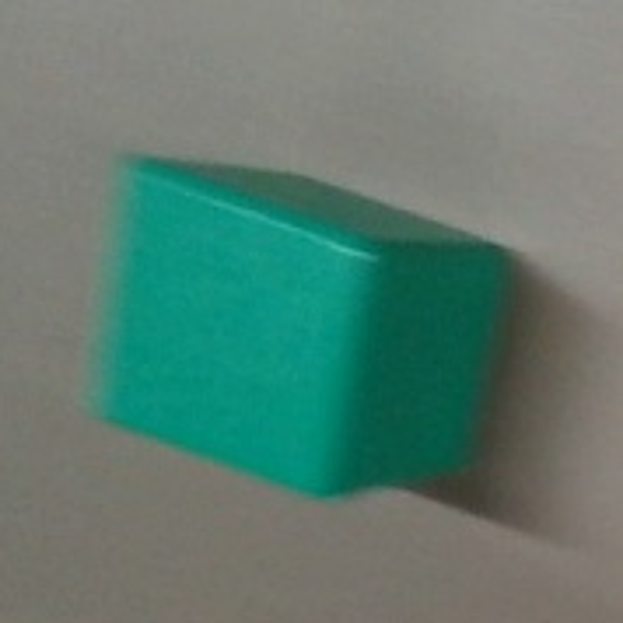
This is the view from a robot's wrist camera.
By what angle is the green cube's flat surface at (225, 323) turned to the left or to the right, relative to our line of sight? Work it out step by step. Normal (right, down, forward): [-0.53, 0.04, -0.85]
Result: 35 deg left
